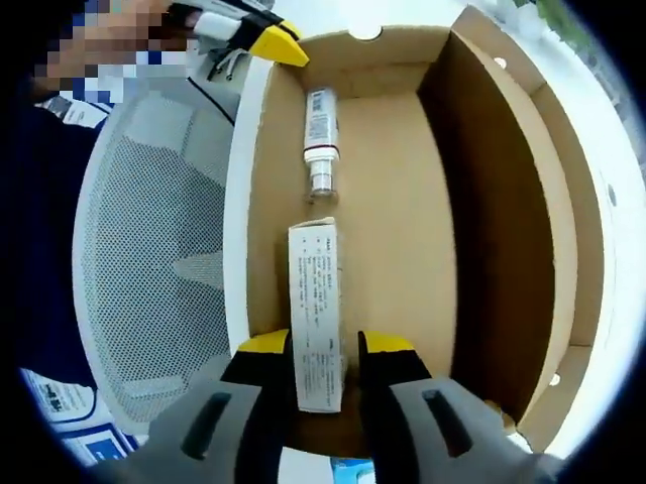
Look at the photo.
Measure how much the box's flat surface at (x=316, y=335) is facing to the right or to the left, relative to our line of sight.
15 degrees left
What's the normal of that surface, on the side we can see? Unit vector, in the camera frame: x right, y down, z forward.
(-0.22, -0.18, -0.96)
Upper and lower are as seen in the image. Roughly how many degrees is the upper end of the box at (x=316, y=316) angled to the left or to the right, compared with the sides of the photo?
2 degrees left
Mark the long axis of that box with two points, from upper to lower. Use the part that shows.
(x=312, y=218) and (x=321, y=413)
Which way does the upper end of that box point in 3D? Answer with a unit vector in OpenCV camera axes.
(-0.04, -0.98, 0.19)
